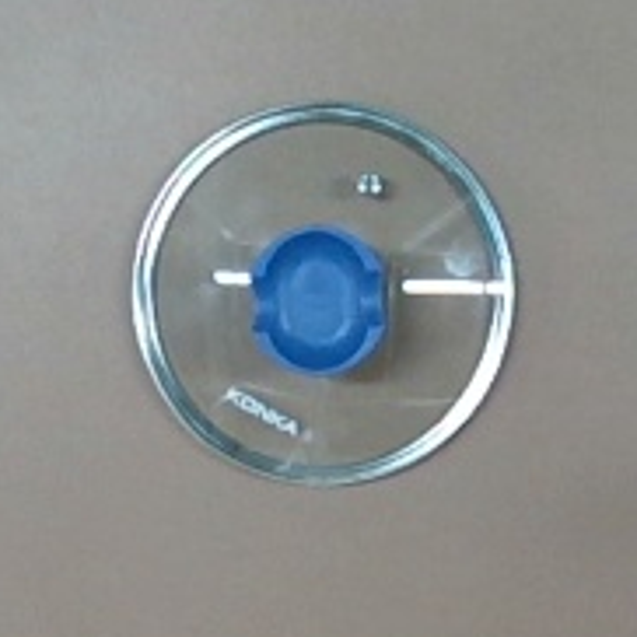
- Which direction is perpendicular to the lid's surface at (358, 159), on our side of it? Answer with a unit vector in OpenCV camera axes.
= (-0.03, 0.03, -1.00)
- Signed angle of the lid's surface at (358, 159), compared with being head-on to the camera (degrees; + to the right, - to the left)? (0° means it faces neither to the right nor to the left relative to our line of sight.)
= 0
